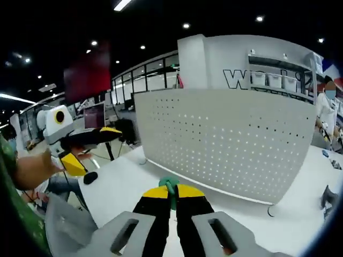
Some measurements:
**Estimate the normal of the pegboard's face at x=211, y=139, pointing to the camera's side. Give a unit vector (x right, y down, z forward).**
(-0.63, 0.31, -0.72)

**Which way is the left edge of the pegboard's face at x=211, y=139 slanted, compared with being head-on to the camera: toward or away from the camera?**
Away

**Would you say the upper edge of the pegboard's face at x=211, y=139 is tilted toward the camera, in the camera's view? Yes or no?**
Yes

